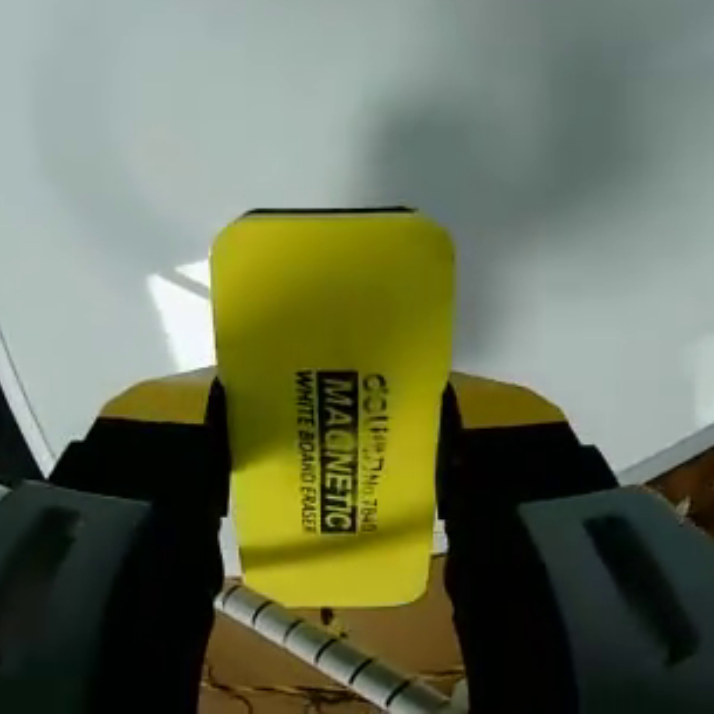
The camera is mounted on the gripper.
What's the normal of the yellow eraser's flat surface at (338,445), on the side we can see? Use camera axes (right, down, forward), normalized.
[0.04, 0.38, -0.93]
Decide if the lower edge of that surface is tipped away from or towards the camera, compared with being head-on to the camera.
Away from the camera.
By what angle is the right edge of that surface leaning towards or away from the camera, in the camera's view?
0 deg.
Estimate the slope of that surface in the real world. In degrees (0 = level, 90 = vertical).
5 deg.
